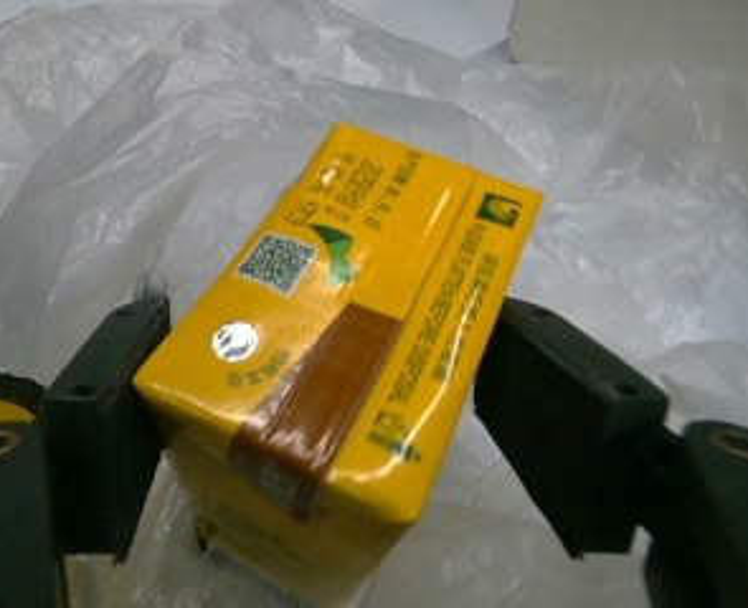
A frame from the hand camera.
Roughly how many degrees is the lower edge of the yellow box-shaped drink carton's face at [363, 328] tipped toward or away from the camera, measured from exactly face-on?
31 degrees toward
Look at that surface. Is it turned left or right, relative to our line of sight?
right
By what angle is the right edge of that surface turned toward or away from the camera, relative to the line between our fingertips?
0 degrees
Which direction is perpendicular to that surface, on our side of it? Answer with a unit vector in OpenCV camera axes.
[0.16, -0.55, -0.82]
